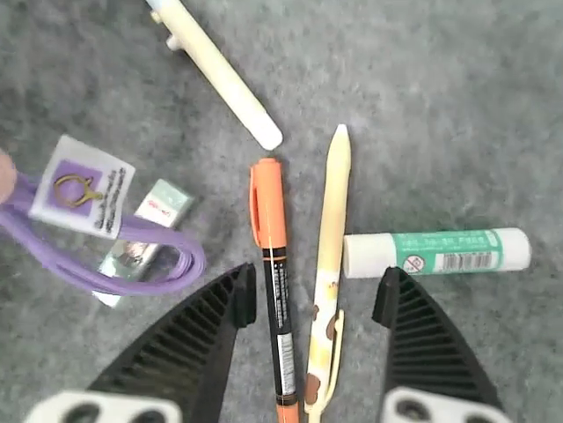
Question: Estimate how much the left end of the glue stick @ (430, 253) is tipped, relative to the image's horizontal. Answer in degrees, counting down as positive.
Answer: 2

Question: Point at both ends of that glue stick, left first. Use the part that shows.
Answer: (342, 255) and (531, 250)

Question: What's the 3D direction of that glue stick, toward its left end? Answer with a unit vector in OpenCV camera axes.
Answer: x=-1.00, y=0.03, z=0.01

